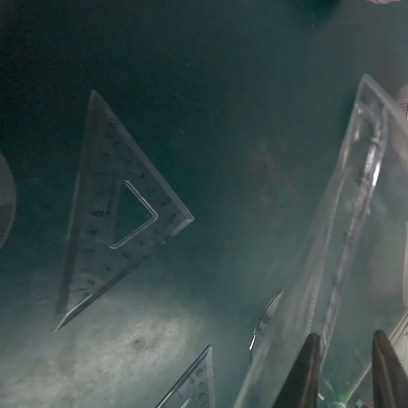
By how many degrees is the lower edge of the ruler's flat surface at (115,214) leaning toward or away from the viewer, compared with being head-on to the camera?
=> away by 8 deg
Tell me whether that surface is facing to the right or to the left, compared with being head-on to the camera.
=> right
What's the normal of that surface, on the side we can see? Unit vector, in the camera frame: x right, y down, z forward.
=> x=0.45, y=0.11, z=-0.89
